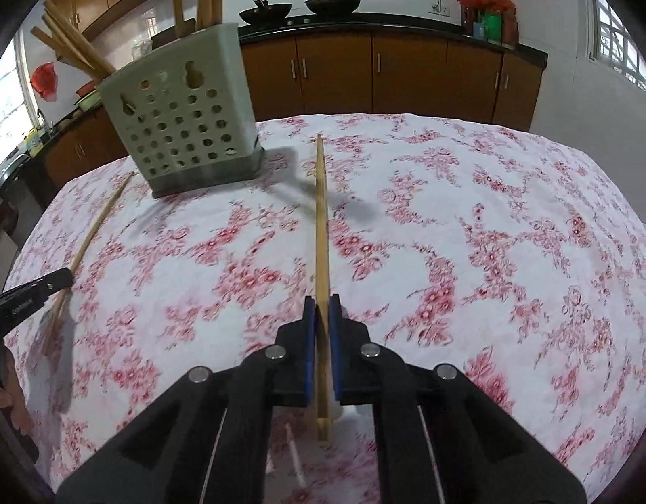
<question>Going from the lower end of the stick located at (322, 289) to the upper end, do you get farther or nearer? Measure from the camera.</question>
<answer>farther</answer>
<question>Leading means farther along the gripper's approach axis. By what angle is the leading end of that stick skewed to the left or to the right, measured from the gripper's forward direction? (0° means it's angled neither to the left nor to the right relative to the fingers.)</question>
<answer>to the left by 1 degree</answer>
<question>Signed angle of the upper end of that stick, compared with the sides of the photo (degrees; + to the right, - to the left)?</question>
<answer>-1</answer>
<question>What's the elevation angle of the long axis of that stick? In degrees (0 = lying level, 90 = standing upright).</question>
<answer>0 degrees</answer>
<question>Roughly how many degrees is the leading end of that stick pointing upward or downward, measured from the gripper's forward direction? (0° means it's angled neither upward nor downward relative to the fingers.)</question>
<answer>upward by 35 degrees</answer>
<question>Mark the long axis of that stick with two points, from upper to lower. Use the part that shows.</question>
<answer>(320, 134) and (324, 441)</answer>
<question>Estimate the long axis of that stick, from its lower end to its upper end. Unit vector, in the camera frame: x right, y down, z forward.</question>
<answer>[-0.01, -0.78, 0.62]</answer>
